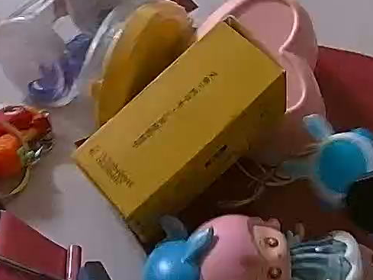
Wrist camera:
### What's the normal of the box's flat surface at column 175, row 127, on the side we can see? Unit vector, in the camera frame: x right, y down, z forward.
x=-0.13, y=-0.38, z=-0.92

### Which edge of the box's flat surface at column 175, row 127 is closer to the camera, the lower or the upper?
the lower edge

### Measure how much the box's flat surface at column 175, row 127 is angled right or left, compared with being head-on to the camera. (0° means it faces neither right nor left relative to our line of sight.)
9 degrees left

